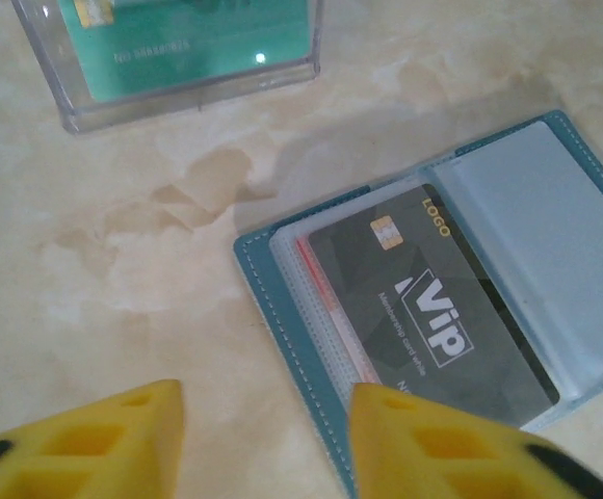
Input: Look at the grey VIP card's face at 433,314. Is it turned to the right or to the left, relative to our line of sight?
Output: right
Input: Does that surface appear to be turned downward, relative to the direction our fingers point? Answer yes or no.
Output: no
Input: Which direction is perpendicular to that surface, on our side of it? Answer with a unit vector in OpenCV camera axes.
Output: (0.19, -0.30, -0.93)
